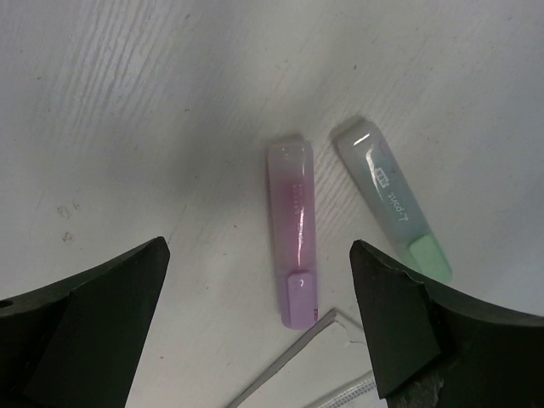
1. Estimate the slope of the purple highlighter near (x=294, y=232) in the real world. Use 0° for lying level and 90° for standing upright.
6°
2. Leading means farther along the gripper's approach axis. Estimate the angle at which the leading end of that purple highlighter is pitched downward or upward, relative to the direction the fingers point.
upward by 56°
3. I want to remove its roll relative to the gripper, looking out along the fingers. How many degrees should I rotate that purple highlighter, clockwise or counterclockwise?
turn it clockwise by 5°
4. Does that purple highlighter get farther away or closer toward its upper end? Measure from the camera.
closer
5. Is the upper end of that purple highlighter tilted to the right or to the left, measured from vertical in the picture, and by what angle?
to the left by 3°
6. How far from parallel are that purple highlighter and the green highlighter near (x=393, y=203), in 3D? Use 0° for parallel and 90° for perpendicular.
30°
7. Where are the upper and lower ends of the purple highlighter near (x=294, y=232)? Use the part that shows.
(x=289, y=139) and (x=299, y=329)
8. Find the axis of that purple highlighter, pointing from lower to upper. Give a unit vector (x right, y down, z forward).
x=-0.07, y=-0.96, z=-0.28
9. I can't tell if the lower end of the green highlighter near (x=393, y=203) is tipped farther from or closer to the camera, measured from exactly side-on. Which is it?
farther from the camera
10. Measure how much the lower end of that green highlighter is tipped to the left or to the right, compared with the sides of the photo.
to the right by 29°
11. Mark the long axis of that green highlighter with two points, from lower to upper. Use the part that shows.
(x=439, y=286) and (x=351, y=126)
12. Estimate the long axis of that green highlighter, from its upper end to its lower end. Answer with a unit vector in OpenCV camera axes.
x=0.55, y=0.77, z=0.32
